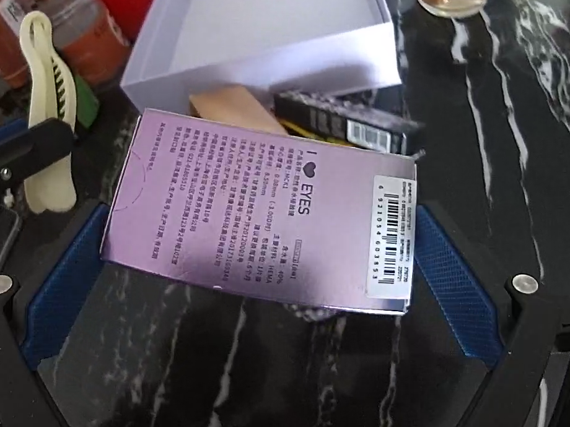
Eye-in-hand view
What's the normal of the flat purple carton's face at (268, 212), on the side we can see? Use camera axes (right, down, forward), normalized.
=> [0.06, -0.18, -0.98]
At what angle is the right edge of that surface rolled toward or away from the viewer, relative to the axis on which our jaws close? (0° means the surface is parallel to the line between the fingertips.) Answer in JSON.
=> {"direction": "none", "degrees": 0}
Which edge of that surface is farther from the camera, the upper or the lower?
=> Upper
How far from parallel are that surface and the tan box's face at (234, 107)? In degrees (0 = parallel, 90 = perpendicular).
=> 28°
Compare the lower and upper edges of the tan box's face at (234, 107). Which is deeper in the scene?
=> Upper
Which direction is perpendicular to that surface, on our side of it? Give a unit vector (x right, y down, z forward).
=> [0.07, -0.62, -0.78]
